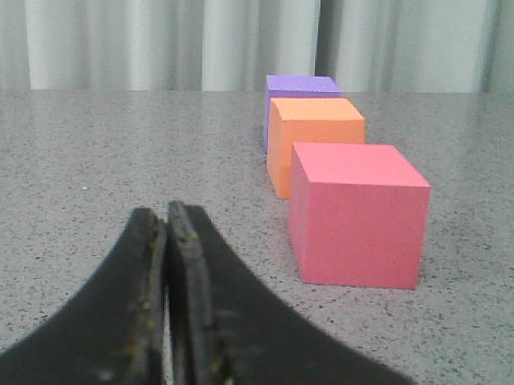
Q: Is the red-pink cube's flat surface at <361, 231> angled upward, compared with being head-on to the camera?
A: Nope.
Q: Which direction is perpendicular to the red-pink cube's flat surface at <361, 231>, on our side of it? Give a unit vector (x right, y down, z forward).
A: [0.06, 0.42, -0.90]
